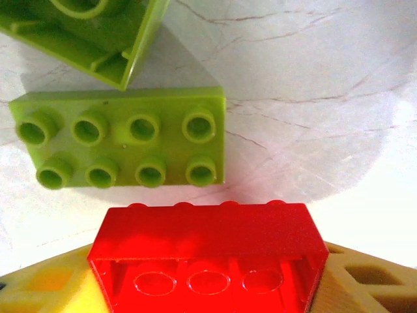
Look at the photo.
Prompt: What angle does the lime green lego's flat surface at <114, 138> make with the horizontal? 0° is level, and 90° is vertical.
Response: 3°

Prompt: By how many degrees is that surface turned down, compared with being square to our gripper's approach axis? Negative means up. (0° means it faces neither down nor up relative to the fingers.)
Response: 2

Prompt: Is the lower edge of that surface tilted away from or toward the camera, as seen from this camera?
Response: Away

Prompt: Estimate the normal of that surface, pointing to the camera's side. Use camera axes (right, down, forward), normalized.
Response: x=0.00, y=0.47, z=-0.88

